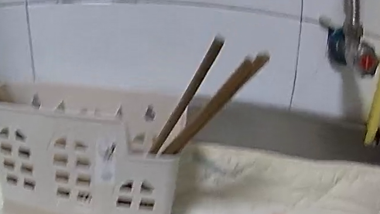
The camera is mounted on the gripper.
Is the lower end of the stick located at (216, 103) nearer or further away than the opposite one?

further away

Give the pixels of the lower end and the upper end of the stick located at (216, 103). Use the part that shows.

(166, 156) and (263, 49)

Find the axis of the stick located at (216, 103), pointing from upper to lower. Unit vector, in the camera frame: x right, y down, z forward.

x=-0.55, y=0.62, z=0.56

